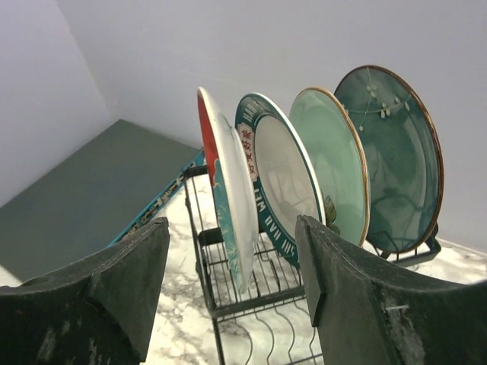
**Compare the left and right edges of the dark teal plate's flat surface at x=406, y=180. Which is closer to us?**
right

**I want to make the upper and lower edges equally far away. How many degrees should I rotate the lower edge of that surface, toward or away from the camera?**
turn it 8 degrees toward the camera

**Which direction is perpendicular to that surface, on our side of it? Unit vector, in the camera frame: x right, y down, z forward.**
[-0.99, 0.08, -0.10]

